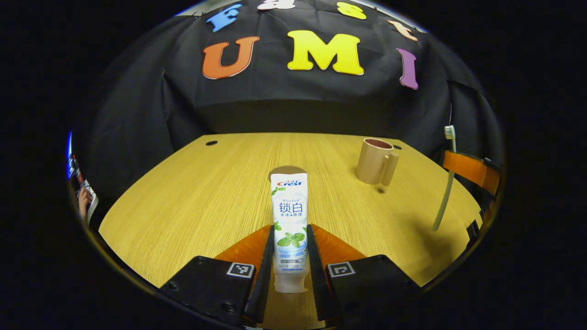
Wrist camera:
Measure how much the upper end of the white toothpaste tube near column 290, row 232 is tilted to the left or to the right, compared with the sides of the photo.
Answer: 1° left
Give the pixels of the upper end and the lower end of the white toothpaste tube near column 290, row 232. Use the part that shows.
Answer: column 289, row 169 and column 291, row 293
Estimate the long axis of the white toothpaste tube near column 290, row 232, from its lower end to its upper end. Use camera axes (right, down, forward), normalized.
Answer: [-0.02, -0.94, 0.35]
